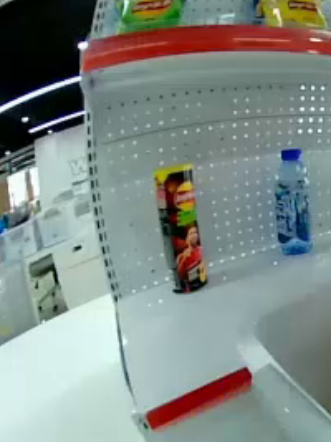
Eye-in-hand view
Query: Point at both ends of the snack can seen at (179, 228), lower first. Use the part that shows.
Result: (193, 290) and (170, 166)
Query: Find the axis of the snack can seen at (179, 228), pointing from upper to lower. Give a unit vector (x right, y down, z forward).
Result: x=0.24, y=0.96, z=0.16
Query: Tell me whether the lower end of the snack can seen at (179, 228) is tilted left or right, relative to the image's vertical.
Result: Right
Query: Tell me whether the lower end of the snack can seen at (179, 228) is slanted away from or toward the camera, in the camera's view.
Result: Away
